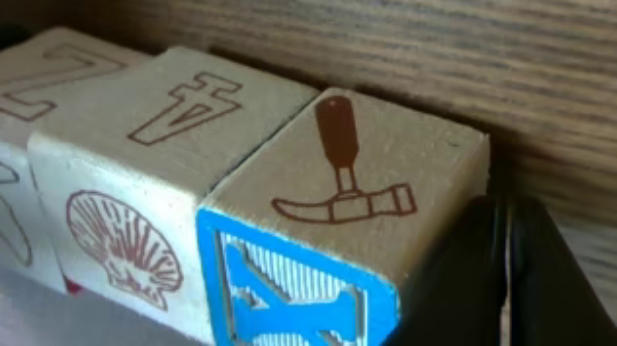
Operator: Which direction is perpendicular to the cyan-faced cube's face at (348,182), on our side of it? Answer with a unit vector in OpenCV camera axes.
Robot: x=-0.11, y=-0.72, z=-0.69
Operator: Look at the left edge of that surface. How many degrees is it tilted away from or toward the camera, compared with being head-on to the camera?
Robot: 6 degrees away
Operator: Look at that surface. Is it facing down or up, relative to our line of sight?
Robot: up
